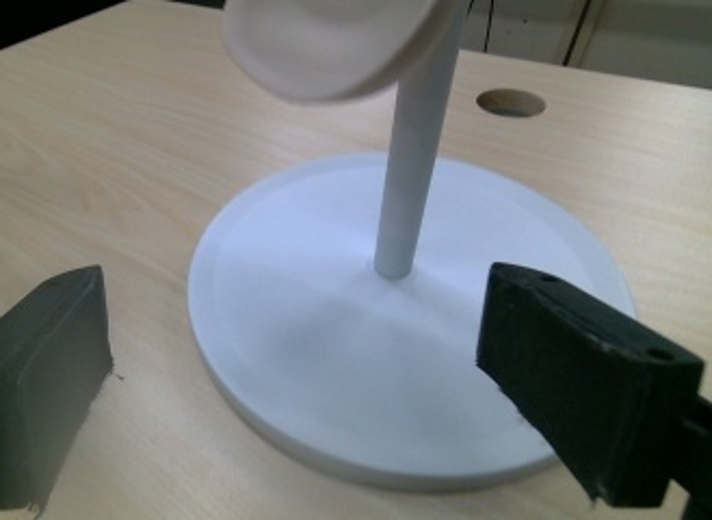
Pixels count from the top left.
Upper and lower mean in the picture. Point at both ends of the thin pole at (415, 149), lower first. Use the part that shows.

(387, 278) and (449, 0)

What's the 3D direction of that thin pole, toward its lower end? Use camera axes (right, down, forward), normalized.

(-0.11, 0.72, 0.69)

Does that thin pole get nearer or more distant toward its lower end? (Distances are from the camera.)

more distant

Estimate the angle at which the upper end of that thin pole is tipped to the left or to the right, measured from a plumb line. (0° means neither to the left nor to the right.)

to the right by 3 deg

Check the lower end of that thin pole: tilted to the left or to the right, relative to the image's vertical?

to the left

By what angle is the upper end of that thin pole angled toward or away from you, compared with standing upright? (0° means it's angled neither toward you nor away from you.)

away from me by 1 deg

